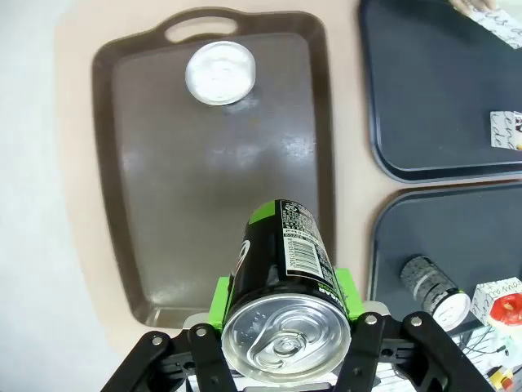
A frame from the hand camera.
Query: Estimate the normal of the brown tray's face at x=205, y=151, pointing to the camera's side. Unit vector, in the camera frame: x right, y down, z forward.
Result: [-0.02, 0.22, -0.97]
